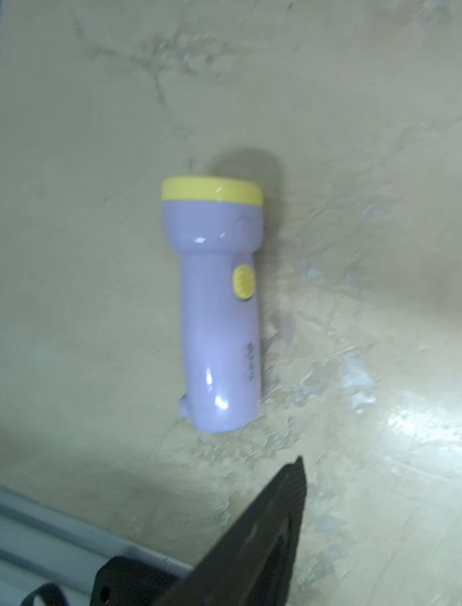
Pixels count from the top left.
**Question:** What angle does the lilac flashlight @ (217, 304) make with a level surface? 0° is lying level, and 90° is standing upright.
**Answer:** 5°.

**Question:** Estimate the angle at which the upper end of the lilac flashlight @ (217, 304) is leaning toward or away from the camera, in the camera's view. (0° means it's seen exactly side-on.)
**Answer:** 10° toward the camera.

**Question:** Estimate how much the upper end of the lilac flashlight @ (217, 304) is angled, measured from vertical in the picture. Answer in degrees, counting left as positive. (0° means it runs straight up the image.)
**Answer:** 3

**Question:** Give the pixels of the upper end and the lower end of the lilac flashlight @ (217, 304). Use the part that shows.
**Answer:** (210, 176) and (225, 431)

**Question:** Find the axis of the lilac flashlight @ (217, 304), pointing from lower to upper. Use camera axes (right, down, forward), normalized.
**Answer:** (-0.05, -0.99, -0.16)

